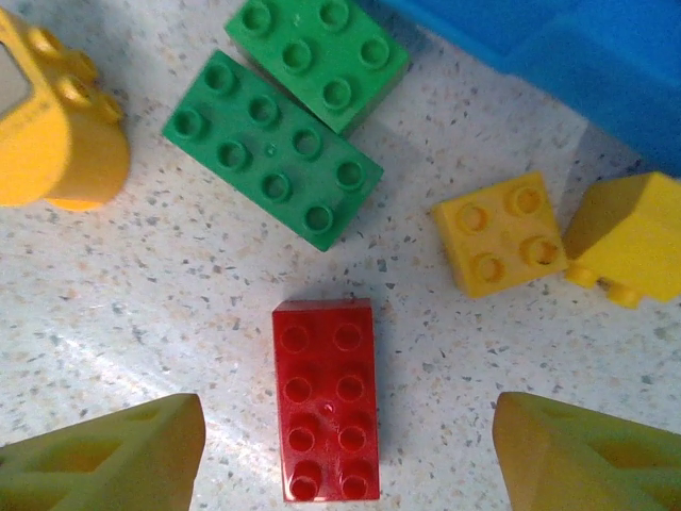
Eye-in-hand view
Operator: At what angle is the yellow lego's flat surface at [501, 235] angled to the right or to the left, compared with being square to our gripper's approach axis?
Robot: 3 degrees to the left.
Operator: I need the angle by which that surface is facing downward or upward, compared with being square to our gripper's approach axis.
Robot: 22 degrees upward.
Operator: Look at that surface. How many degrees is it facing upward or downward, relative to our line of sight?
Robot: 1 degree downward.
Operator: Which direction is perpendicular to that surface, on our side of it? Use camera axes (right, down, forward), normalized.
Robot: x=-0.07, y=0.06, z=-1.00
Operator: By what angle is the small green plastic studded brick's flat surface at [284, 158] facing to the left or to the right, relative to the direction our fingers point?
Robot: 2 degrees to the left.
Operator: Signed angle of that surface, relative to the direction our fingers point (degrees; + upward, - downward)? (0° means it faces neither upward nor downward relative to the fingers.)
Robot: 22
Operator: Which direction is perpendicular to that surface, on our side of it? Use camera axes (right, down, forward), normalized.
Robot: x=-0.05, y=0.06, z=-1.00
